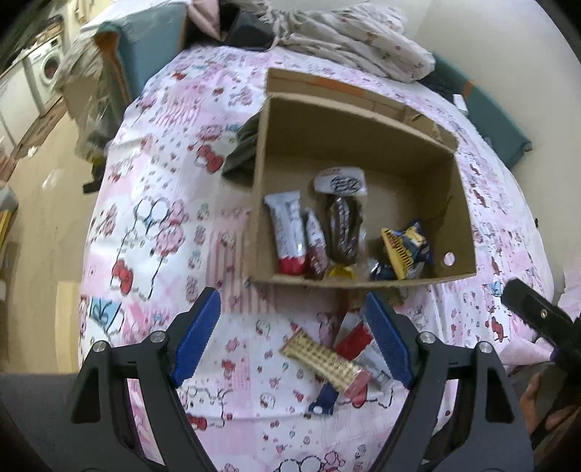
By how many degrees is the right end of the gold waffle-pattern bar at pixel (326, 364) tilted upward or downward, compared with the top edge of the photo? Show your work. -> Ends: right (363, 388); left (290, 337)
Result: Down by 35°
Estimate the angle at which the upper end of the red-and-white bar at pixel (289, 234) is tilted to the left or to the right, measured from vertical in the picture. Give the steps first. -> Ends: upper (283, 192); lower (294, 276)
Result: Left by 8°
